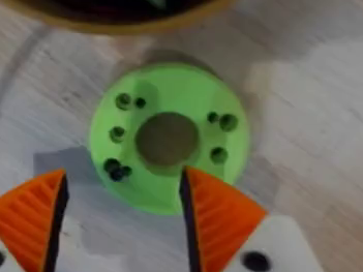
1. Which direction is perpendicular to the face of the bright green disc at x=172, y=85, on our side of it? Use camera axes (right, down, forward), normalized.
x=0.10, y=0.24, z=-0.97
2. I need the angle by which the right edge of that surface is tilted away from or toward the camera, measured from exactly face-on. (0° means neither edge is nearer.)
Away by 4°.
